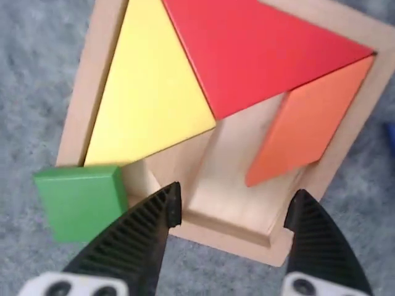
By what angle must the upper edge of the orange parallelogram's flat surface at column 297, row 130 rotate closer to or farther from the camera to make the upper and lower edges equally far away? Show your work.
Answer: Normal (right, down, forward): x=-0.05, y=0.36, z=-0.93
Result: Turn it farther from the camera by 18 degrees.
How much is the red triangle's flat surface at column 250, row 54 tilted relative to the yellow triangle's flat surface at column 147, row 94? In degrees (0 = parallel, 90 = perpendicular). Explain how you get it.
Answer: Normal (right, down, forward): x=-0.01, y=0.30, z=-0.95
Other normal: x=-0.05, y=0.32, z=-0.95
Result: 2 degrees.
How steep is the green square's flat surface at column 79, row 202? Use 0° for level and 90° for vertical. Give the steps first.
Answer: Normal (right, down, forward): x=-0.03, y=0.36, z=-0.93
Up: x=-0.02, y=0.31, z=-0.95
Result: 3 degrees.
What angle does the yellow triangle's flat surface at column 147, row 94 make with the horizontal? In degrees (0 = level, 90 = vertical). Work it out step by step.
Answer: Normal (right, down, forward): x=-0.05, y=0.32, z=-0.95
Up: x=-0.02, y=0.31, z=-0.95
Result: 2 degrees.
